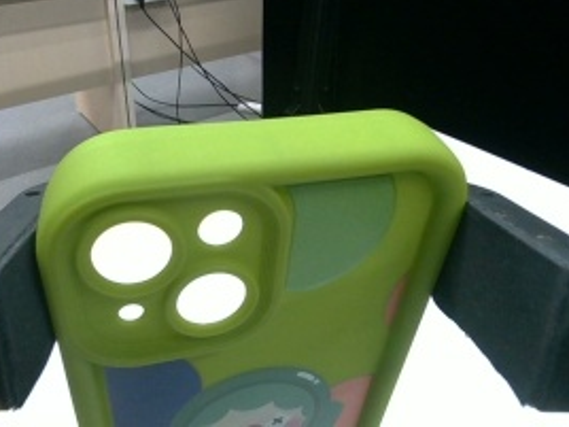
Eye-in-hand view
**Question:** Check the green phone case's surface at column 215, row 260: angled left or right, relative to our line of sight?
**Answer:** right

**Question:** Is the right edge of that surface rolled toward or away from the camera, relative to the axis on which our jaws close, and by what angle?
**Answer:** away by 11 degrees

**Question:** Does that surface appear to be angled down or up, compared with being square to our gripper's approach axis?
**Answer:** down

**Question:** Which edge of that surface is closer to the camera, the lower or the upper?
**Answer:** upper

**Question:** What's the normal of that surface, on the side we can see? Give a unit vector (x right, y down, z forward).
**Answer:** (0.31, 0.53, -0.79)

